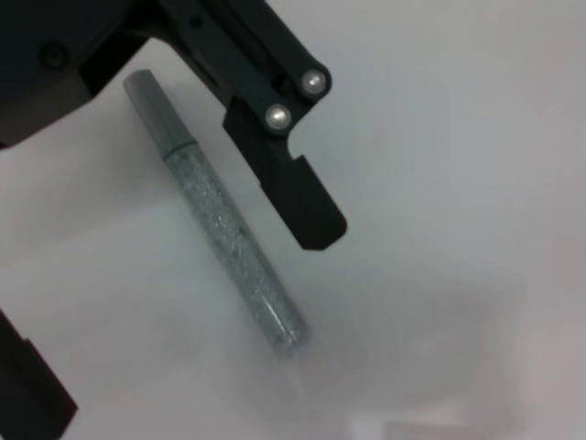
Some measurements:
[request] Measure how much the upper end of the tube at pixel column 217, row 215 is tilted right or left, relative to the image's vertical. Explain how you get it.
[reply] Ends: upper column 134, row 71; lower column 295, row 350
Result: 30° left
